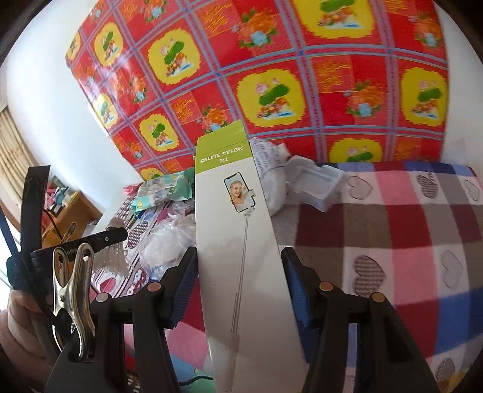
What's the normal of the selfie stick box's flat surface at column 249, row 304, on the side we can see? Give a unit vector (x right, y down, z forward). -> (-0.26, -0.62, -0.74)
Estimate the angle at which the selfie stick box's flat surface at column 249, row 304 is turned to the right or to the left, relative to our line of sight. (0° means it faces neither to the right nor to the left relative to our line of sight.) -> To the left by 13 deg.
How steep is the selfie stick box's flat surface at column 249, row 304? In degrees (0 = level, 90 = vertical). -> 9 deg.
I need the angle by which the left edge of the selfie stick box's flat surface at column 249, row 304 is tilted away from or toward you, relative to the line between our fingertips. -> Away from me by 15 deg.
